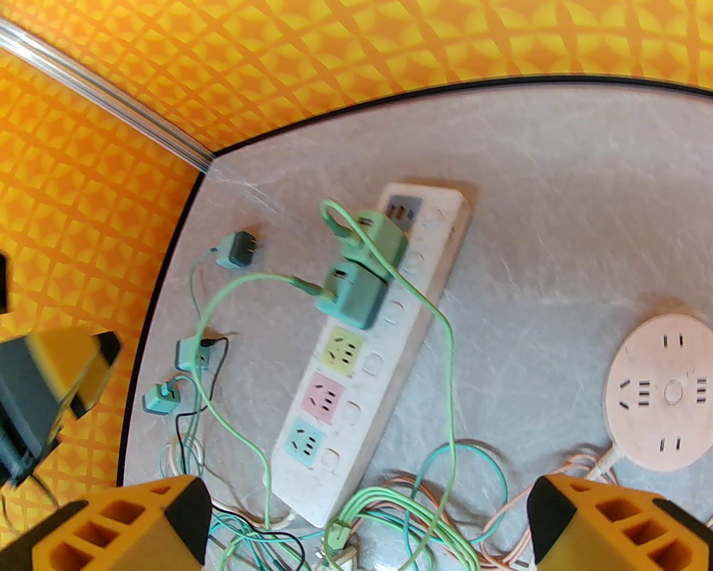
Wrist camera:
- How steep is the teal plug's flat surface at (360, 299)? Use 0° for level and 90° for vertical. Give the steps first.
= Normal (right, down, forward): x=0.71, y=0.22, z=-0.67
Up: x=-0.53, y=-0.35, z=-0.77
Result: 86 degrees
